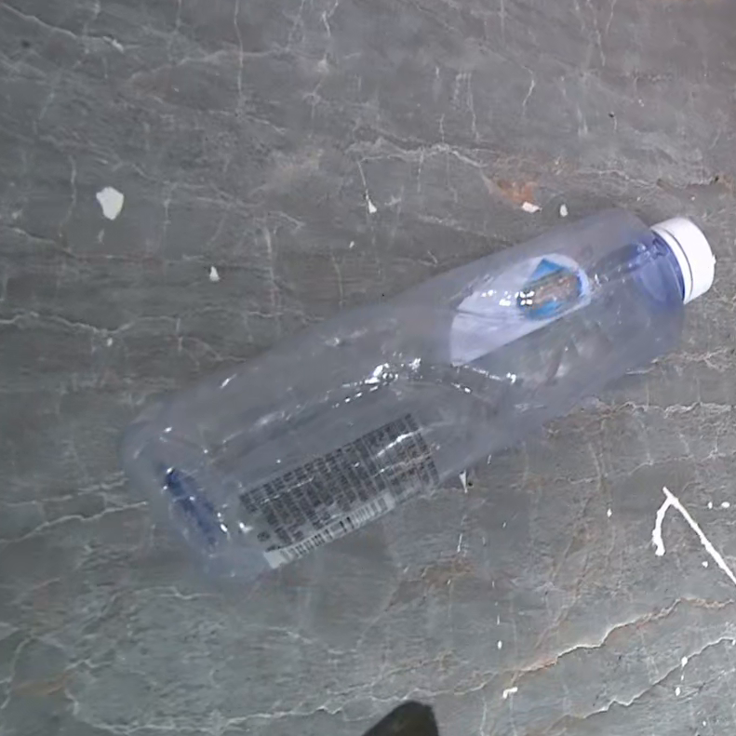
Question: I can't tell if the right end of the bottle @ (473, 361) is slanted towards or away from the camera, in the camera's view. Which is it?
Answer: Away.

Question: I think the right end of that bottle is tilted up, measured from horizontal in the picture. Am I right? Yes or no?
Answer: Yes.

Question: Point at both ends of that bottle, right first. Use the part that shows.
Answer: (706, 240) and (160, 523)

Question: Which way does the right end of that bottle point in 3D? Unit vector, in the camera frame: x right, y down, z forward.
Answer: (0.88, -0.46, 0.15)

